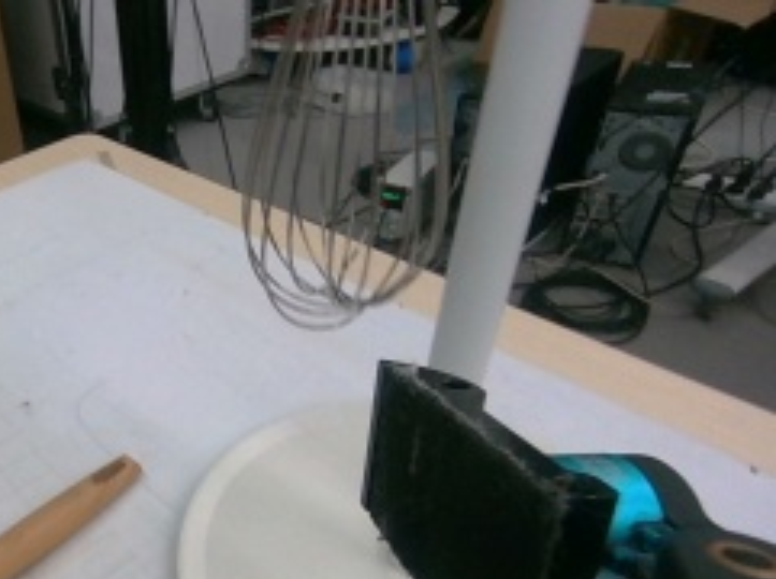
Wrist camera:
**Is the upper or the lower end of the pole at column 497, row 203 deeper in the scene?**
The lower end.

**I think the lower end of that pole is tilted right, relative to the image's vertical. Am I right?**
No.

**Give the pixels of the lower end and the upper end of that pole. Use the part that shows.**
column 454, row 377 and column 548, row 0

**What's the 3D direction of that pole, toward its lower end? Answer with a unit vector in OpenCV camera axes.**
x=-0.11, y=0.86, z=0.51

